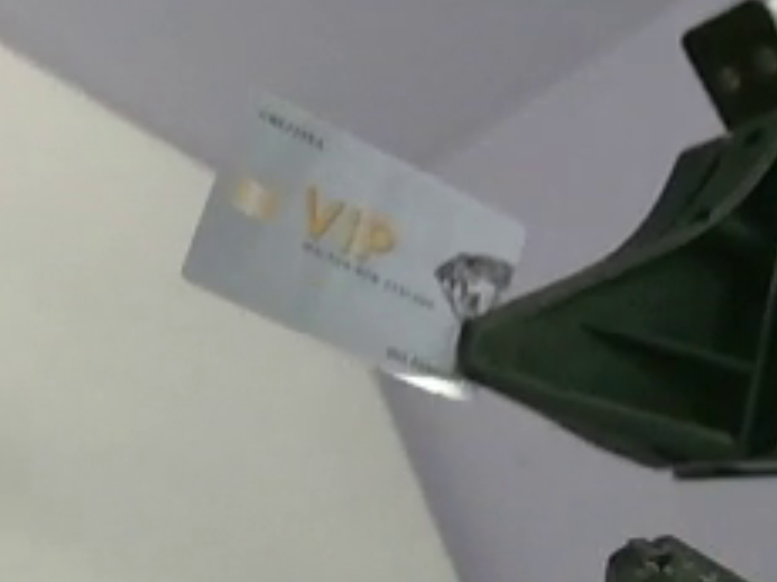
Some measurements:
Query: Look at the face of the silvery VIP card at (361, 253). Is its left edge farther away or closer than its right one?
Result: closer
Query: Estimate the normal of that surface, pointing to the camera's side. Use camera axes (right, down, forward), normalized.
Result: x=0.52, y=-0.08, z=-0.85
